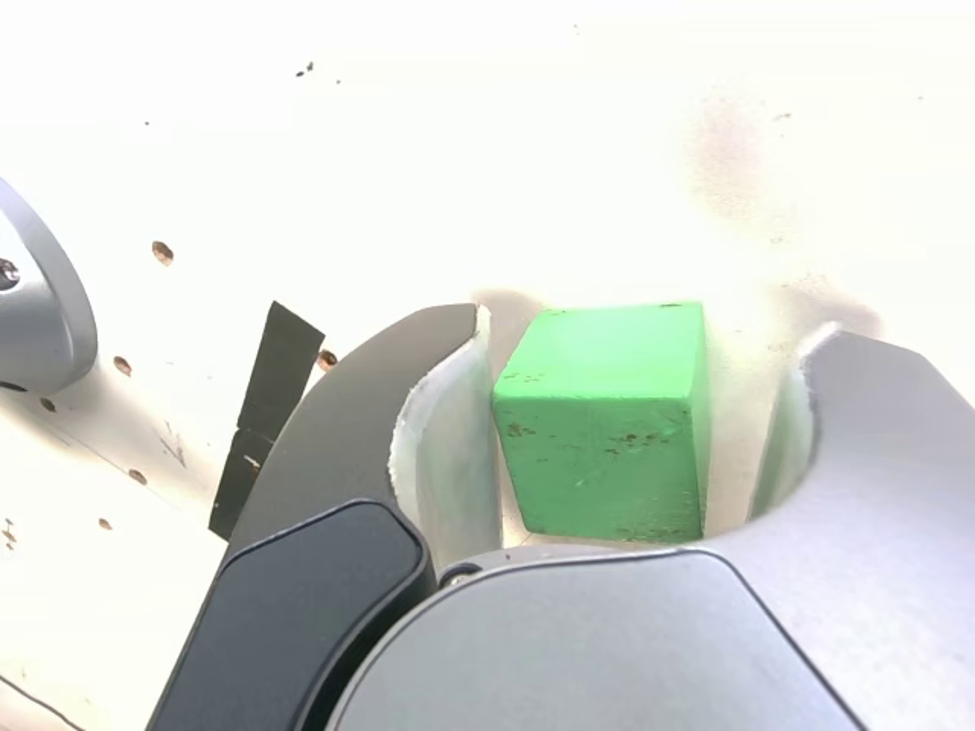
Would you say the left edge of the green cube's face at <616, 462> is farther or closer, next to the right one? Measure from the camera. Farther
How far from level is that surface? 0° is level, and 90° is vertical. 2 deg
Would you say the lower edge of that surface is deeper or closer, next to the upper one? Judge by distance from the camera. Deeper
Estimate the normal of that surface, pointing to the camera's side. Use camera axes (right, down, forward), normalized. x=-0.30, y=0.52, z=-0.80
